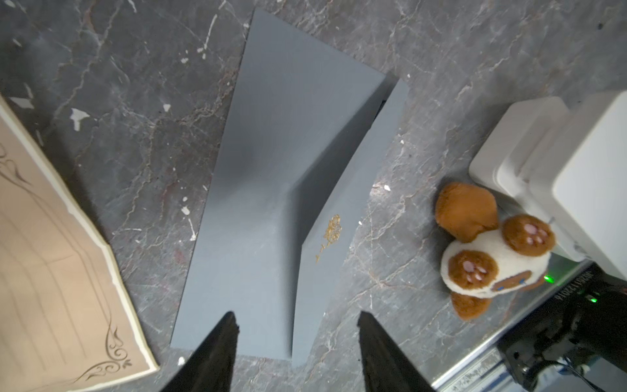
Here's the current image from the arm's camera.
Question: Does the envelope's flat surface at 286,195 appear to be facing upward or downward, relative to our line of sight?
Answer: Downward.

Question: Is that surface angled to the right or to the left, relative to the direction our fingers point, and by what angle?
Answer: 11° to the right.

